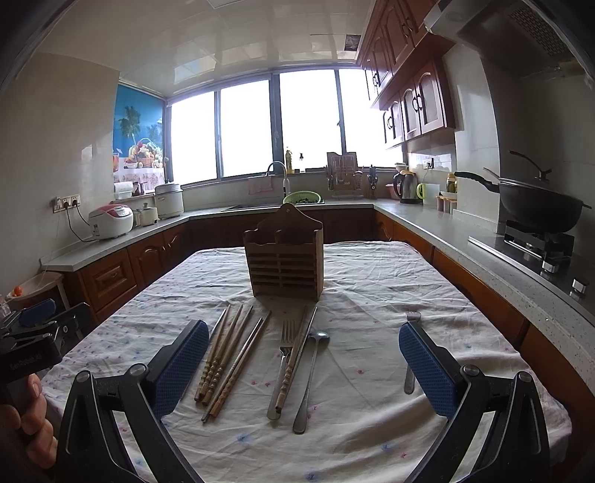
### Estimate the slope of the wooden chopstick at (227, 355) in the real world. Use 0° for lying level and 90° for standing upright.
0 deg

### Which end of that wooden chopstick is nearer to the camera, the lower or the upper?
Lower

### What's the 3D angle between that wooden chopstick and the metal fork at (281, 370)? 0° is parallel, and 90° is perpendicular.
2 deg

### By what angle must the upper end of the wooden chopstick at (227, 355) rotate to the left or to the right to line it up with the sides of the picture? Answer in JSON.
{"turn": "left", "degrees": 26}

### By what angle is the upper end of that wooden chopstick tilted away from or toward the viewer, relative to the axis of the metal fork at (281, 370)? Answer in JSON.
{"direction": "toward", "degrees": 2}

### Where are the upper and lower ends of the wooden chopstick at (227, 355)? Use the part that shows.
(252, 305) and (204, 404)

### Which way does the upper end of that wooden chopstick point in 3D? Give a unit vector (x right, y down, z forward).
x=0.10, y=-0.27, z=0.96

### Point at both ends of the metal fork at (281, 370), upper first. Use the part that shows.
(291, 319) and (270, 419)

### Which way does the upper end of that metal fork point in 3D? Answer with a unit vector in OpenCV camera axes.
x=0.10, y=-0.24, z=0.96

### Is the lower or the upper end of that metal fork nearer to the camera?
Lower

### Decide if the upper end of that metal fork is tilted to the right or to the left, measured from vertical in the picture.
Right

